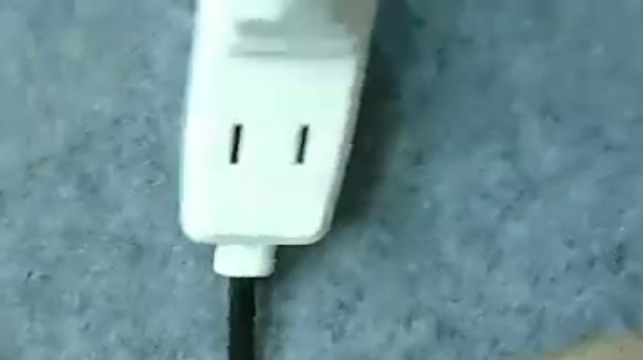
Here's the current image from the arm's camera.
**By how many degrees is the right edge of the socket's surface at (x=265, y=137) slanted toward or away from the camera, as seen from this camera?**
9° away from the camera.

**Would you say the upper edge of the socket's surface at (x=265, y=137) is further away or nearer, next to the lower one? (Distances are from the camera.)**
Nearer.

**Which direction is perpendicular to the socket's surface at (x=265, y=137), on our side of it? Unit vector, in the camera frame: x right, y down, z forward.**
[0.21, 0.25, -0.95]

